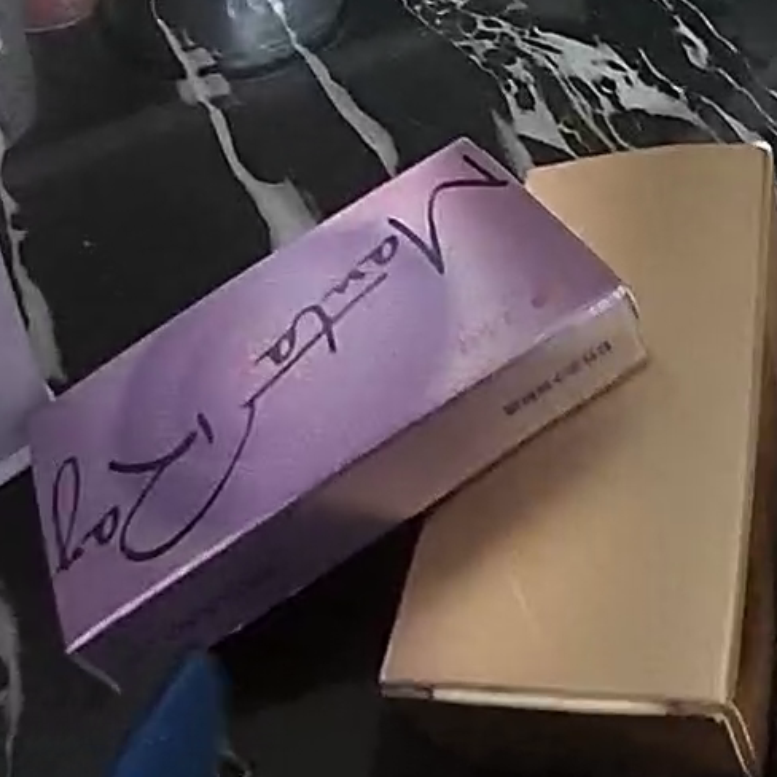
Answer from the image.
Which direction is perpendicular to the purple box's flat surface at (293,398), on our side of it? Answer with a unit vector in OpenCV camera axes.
x=-0.39, y=-0.58, z=-0.71
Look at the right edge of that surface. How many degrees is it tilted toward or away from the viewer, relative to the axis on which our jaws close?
Toward the viewer by 17°
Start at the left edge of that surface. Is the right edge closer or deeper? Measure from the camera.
Closer
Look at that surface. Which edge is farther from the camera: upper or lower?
The upper edge
